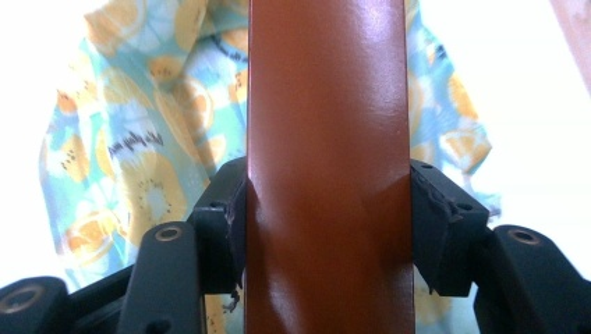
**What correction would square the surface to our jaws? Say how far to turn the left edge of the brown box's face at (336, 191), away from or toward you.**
turn it 2° toward me

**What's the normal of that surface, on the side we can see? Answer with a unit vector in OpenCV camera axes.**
(-0.02, -0.14, -0.99)

